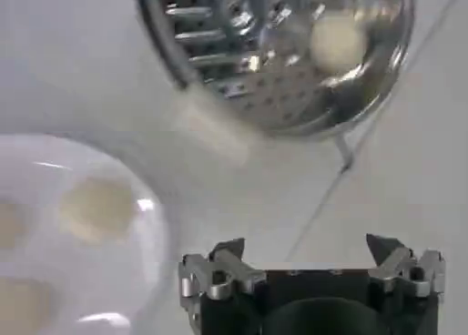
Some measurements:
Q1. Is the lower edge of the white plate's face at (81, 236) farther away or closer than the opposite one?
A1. farther away

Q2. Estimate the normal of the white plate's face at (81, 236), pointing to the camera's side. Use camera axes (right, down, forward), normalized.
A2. x=0.32, y=0.21, z=-0.92

